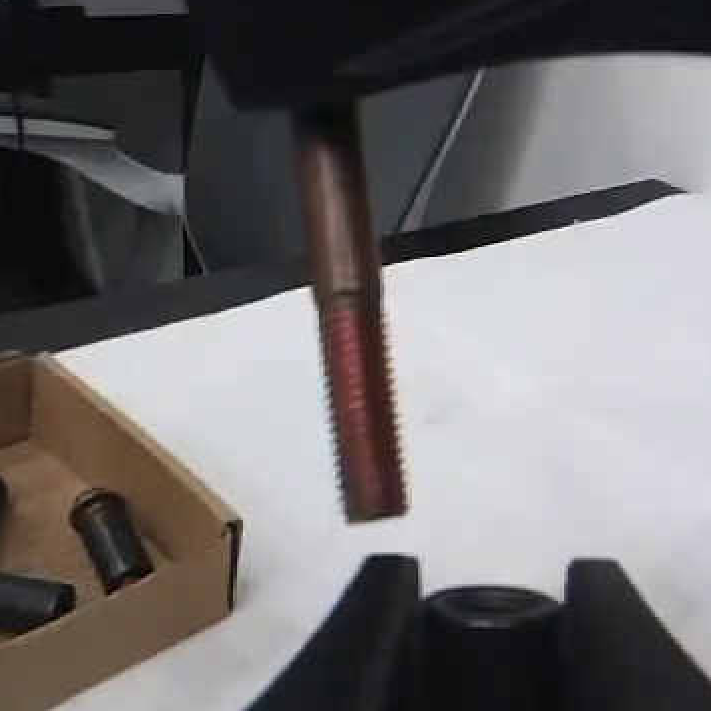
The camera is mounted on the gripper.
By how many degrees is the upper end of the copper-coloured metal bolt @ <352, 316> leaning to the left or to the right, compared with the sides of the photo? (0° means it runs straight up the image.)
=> Left by 8°
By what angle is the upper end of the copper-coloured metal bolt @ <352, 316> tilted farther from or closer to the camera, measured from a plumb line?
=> Farther by 32°
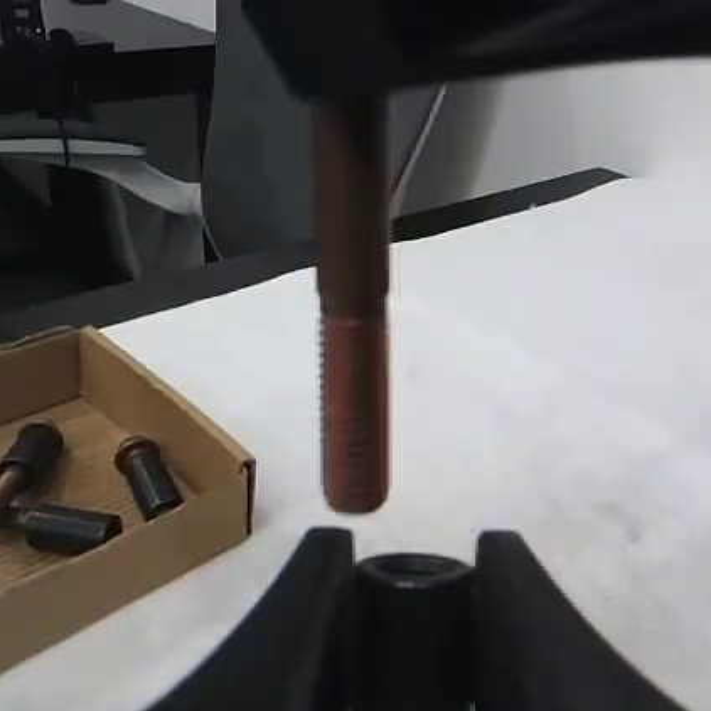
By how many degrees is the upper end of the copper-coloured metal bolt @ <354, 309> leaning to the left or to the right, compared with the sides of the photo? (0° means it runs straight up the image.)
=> Left by 1°
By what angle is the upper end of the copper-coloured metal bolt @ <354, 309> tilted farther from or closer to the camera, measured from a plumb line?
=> Farther by 13°
